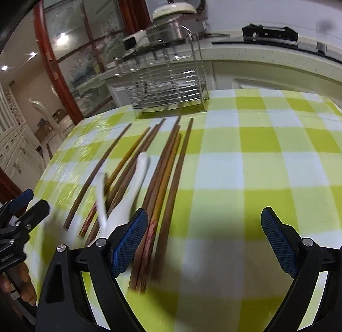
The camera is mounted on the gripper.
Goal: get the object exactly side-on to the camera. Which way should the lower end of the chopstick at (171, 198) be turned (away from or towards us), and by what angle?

turn it away from us by 35°

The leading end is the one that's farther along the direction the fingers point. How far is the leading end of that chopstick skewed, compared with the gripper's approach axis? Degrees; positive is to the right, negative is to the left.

7

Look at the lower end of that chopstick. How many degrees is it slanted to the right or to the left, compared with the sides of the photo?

left by 13°

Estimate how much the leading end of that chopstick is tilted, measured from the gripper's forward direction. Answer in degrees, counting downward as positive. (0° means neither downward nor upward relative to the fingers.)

-37

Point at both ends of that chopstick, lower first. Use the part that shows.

(155, 279) and (192, 118)

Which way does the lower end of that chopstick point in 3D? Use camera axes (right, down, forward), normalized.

(-0.23, 0.77, -0.60)

